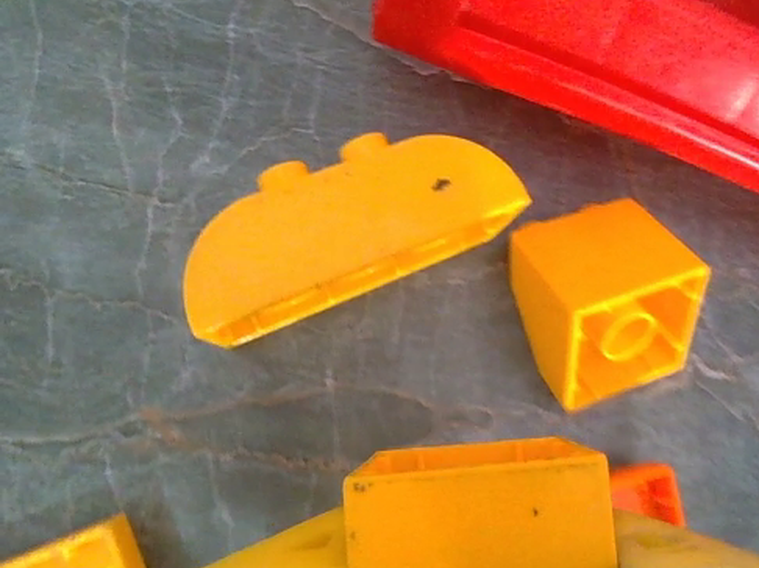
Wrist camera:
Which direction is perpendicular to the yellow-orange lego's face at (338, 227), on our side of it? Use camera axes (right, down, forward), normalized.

x=0.05, y=-0.19, z=-0.98

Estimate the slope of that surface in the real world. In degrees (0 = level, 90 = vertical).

3°

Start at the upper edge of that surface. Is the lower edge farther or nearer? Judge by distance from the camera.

nearer

